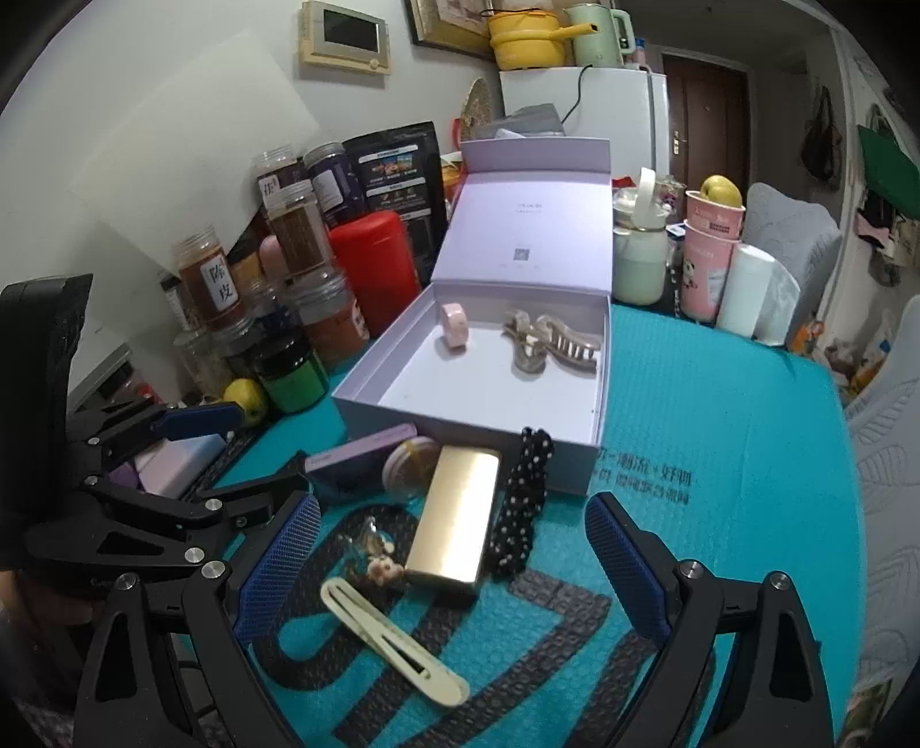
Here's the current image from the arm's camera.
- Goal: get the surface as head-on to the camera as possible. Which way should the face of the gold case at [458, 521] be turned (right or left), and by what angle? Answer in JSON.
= {"turn": "right", "degrees": 8}
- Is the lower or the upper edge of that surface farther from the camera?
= upper
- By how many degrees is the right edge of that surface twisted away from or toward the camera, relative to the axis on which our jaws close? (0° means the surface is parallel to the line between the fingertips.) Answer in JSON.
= {"direction": "toward", "degrees": 8}
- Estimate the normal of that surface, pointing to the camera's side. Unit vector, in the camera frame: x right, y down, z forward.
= (-0.12, -0.76, -0.64)
